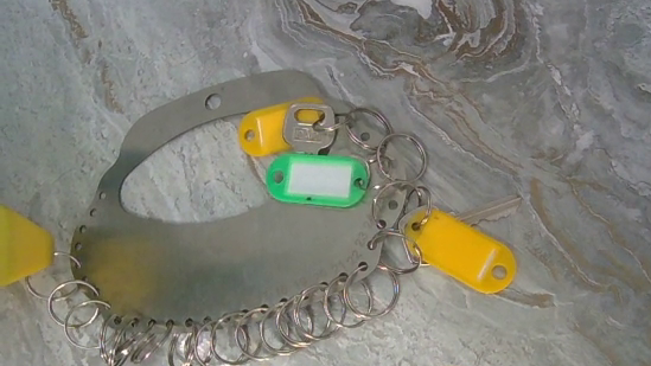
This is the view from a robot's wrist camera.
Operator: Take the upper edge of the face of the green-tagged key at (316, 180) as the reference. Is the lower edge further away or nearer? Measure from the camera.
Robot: Nearer.
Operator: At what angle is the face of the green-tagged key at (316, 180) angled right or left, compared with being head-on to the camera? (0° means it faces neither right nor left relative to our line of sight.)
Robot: Left by 24°.
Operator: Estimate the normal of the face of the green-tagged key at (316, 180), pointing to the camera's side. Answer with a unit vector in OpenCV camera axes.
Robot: [-0.38, -0.17, -0.91]
